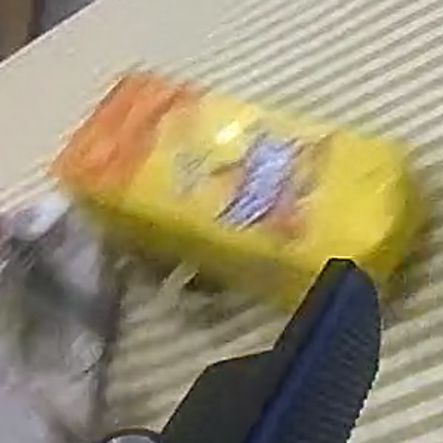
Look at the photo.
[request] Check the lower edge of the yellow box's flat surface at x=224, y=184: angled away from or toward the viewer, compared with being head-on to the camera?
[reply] toward the viewer
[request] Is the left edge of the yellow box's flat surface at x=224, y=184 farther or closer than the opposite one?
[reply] farther
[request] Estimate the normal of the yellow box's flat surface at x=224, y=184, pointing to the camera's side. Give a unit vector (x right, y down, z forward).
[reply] (-0.36, -0.54, -0.77)
